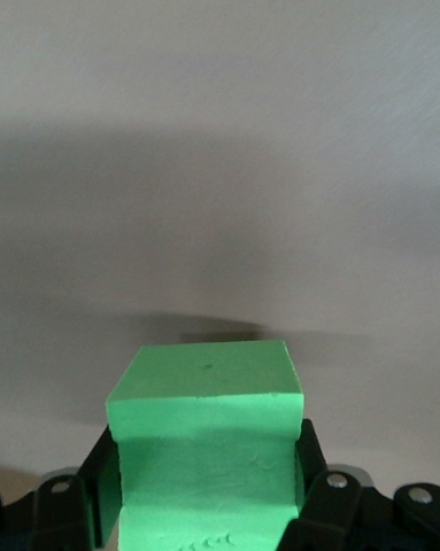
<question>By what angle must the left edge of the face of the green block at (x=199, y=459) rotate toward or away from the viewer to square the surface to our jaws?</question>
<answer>turn it 1° toward the viewer</answer>
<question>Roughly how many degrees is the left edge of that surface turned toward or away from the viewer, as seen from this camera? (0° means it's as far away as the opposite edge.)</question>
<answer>6° away</answer>
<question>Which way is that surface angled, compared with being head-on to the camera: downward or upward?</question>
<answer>down</answer>
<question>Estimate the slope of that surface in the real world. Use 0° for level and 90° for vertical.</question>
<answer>11°</answer>
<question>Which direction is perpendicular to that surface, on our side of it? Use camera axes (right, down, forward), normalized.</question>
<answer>x=-0.05, y=0.11, z=-0.99</answer>
